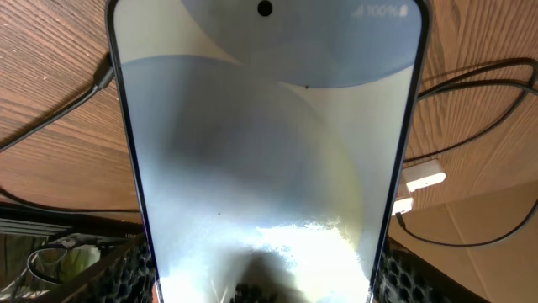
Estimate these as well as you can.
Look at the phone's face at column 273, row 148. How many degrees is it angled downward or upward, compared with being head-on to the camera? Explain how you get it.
Normal (right, down, forward): [-0.07, 0.35, -0.93]
Result: Down by 20°.
